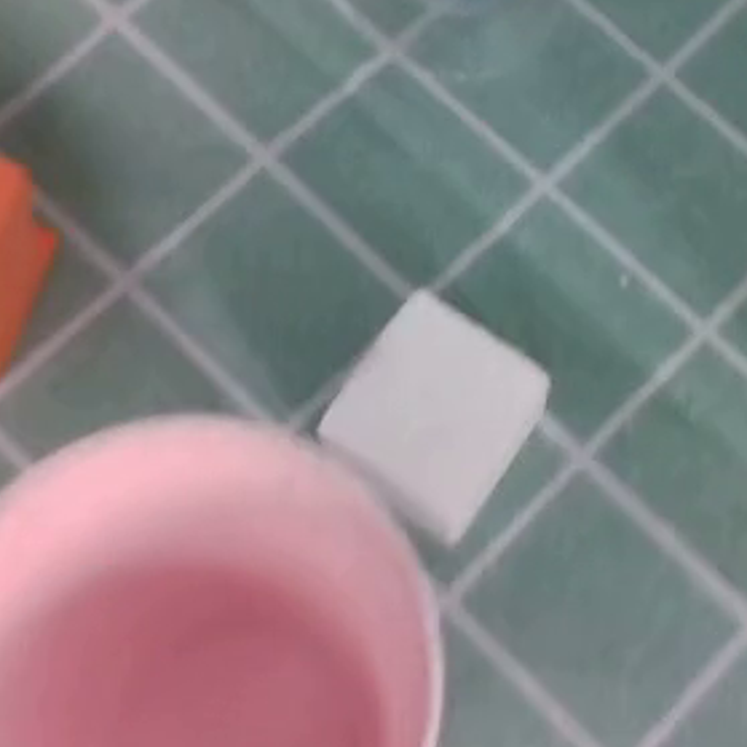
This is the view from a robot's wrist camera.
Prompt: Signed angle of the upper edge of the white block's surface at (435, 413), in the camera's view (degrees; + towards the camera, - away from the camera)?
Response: -17

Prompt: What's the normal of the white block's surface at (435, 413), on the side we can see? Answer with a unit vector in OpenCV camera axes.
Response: x=0.02, y=-0.31, z=-0.95

